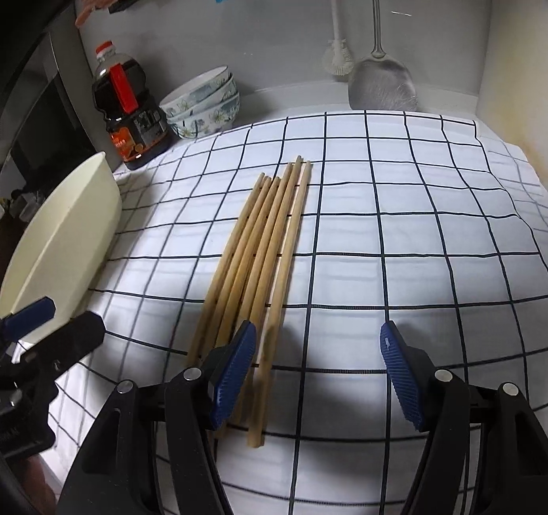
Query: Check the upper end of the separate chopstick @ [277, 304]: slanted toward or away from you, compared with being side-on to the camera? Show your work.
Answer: Ends: upper [310, 162]; lower [252, 447]
Axis, lower to upper (right, down, forward): x=0.21, y=-0.81, z=0.54
Result: Away.
